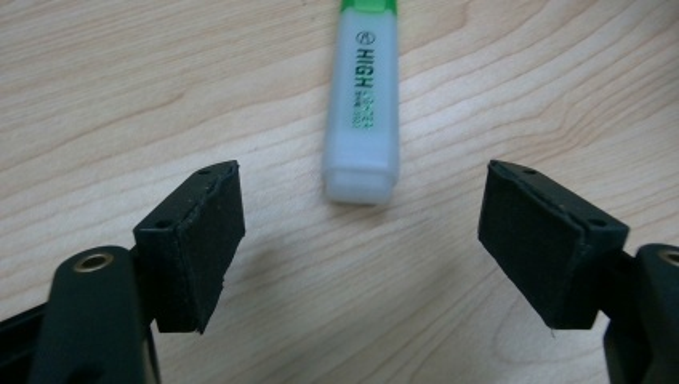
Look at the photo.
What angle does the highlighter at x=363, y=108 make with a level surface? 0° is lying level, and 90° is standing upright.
1°.
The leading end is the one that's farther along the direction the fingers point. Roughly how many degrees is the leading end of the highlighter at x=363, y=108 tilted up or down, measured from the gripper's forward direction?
48° up.
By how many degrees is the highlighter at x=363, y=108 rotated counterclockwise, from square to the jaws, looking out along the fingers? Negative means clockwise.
-4
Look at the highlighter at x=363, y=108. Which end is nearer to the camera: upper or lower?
Lower.
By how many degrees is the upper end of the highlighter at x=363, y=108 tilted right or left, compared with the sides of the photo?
1° right.
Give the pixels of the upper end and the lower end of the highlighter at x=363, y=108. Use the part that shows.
x=366, y=0 and x=360, y=203
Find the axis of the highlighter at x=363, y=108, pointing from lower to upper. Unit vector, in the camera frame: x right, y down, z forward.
[0.05, -0.91, 0.41]
